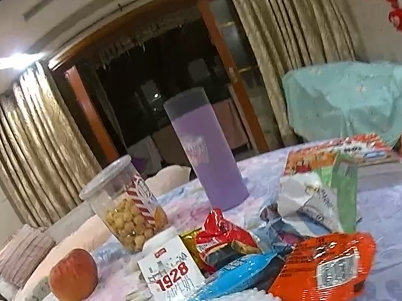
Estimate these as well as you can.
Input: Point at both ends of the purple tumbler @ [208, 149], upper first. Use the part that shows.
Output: [184, 91] and [232, 208]
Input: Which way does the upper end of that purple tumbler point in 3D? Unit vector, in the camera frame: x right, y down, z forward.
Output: [-0.39, -0.92, -0.08]
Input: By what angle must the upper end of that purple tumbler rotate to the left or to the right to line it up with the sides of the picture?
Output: turn it right by 22 degrees
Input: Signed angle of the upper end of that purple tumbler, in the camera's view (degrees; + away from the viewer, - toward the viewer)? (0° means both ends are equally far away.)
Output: -5
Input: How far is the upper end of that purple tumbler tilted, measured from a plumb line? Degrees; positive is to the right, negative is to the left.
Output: 3
